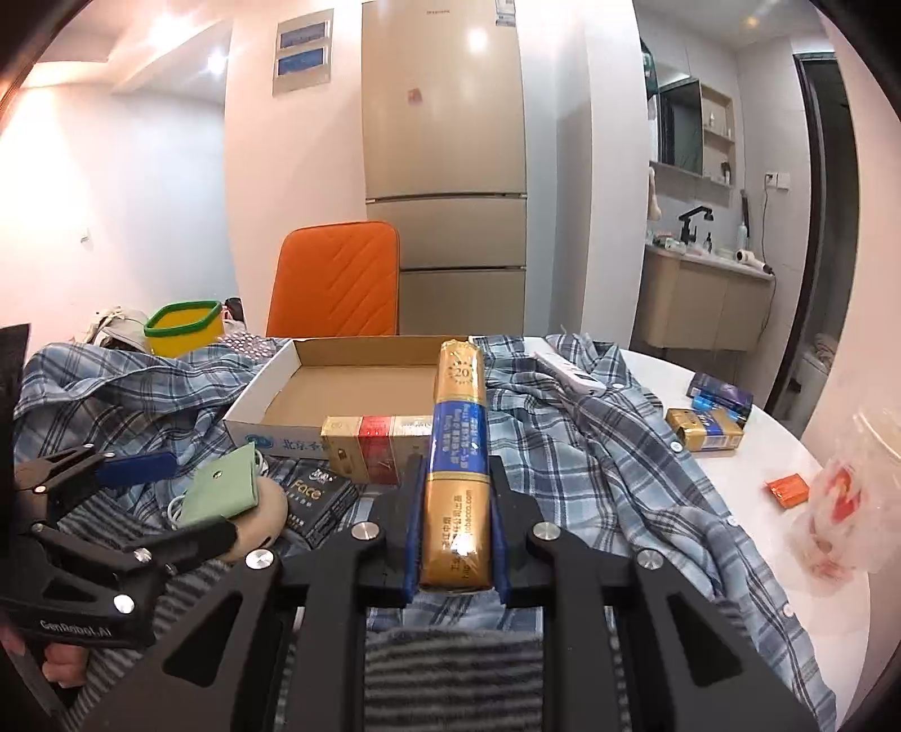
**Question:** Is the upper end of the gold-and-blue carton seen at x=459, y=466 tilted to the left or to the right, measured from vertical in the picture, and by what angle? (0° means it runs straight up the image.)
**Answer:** 1° right.

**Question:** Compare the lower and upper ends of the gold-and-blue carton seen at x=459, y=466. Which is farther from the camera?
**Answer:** Upper.

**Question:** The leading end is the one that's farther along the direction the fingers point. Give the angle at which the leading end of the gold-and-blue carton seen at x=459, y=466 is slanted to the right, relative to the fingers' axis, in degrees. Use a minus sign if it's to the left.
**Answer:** 2

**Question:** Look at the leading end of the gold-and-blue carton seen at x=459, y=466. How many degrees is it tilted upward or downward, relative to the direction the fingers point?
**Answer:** 36° up.

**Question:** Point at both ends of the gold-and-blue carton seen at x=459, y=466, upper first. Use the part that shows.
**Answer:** x=461, y=341 and x=457, y=591

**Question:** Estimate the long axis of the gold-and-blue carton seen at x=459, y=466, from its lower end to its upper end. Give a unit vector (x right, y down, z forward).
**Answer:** x=0.03, y=-0.75, z=0.66

